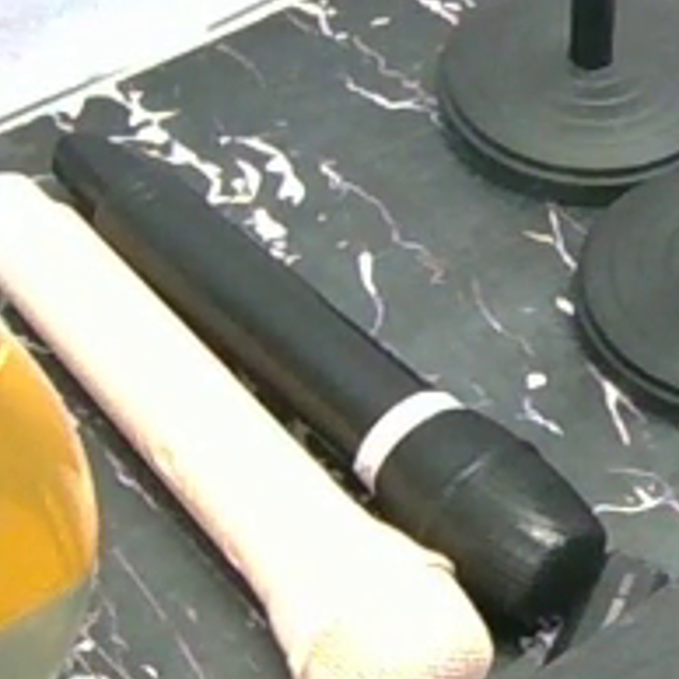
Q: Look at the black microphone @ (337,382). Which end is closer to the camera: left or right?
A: right
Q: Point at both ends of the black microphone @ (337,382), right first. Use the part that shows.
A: (585,597) and (60,141)
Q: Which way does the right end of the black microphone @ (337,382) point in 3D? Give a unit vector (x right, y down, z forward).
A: x=0.60, y=0.56, z=-0.57
